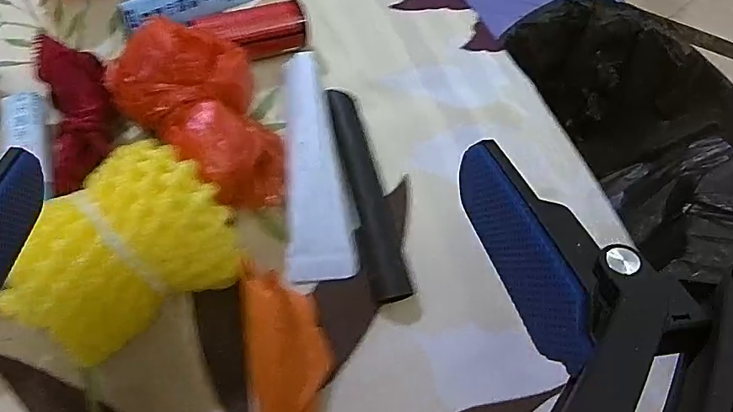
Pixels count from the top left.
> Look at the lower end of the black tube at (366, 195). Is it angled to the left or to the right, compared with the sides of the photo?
to the right
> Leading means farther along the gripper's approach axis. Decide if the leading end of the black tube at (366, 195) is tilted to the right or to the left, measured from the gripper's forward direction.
to the left
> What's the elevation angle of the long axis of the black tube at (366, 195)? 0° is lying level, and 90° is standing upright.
4°
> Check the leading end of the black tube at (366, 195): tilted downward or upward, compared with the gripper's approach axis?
upward
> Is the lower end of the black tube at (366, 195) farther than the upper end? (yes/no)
no
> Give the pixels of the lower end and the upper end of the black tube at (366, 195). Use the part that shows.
(395, 302) and (335, 89)
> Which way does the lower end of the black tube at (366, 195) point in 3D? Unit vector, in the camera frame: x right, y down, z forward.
[0.26, 0.89, -0.38]
